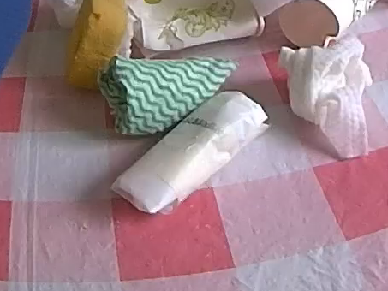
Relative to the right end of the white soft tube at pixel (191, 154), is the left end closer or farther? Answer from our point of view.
closer

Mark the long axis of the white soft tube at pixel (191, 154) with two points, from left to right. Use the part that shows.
(127, 207) and (252, 98)

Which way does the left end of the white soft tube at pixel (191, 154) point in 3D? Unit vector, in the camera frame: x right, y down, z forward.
(-0.68, 0.64, -0.35)

